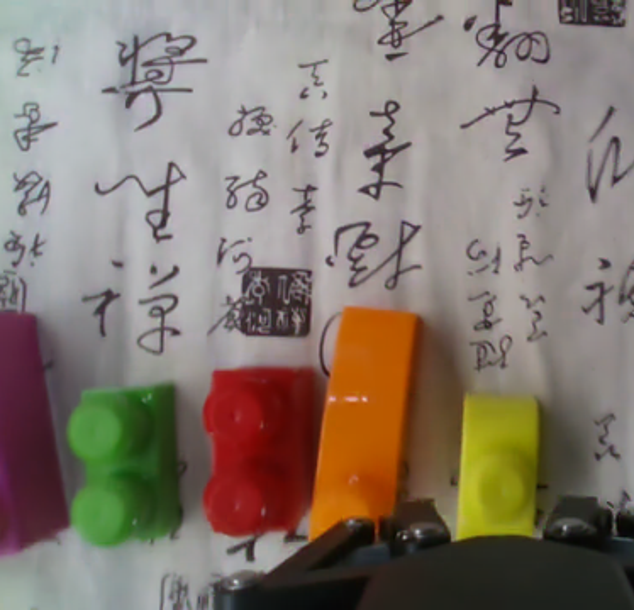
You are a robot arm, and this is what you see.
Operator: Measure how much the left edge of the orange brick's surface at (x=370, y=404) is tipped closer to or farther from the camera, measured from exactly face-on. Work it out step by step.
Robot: Normal (right, down, forward): [-0.15, -0.31, -0.94]
Result: 5 degrees farther from the camera.
